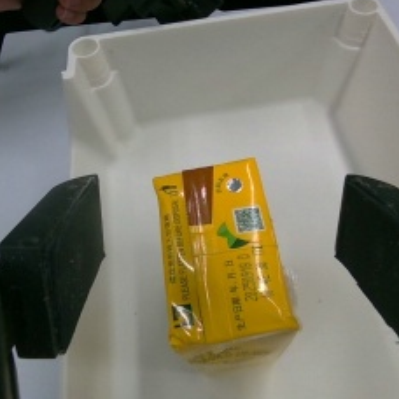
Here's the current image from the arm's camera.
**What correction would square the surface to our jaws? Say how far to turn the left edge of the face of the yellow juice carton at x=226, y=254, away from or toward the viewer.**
Turn it 7 degrees toward the viewer

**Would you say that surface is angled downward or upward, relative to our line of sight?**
Up

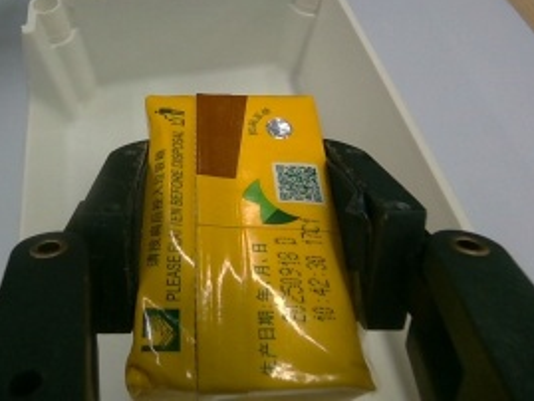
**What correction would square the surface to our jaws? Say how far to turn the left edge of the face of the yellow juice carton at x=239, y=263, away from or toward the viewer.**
Turn it 2 degrees away from the viewer

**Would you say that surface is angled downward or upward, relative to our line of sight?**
Up

